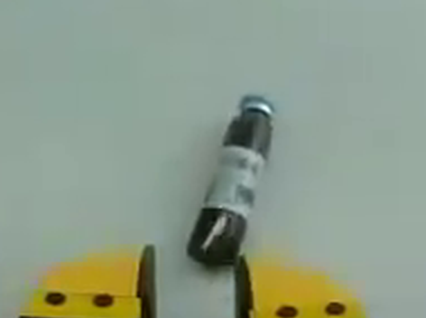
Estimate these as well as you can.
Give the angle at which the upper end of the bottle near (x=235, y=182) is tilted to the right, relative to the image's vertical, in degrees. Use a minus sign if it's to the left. 18
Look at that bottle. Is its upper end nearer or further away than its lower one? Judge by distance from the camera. further away
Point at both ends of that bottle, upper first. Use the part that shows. (x=261, y=97) and (x=206, y=265)
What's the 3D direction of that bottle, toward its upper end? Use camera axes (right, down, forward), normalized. [0.30, -0.86, 0.41]
